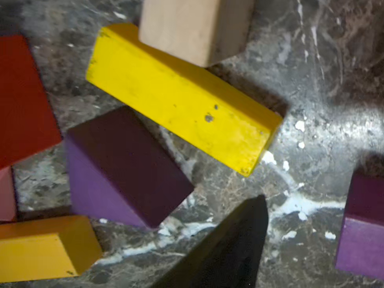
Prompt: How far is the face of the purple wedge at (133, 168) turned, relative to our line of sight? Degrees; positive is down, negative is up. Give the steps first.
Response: Normal (right, down, forward): x=0.46, y=-0.34, z=-0.82
Result: -19

